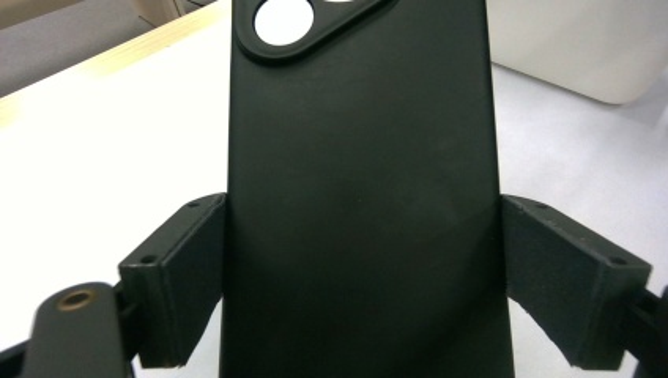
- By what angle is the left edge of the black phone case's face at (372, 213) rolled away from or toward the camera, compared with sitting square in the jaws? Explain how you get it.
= Normal (right, down, forward): (-0.02, -0.06, -1.00)
Line between the fingertips: (1.00, 0.00, 0.00)
Result: 1 deg away from the camera
